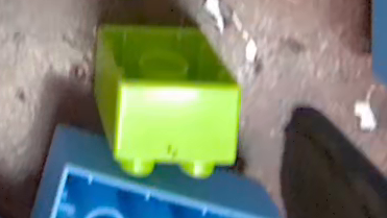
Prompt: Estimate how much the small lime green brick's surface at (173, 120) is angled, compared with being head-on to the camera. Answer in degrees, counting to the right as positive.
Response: 16

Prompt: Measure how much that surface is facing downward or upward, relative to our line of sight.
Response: 30 degrees downward

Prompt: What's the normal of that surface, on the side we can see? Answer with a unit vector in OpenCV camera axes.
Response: (0.27, 0.48, -0.84)

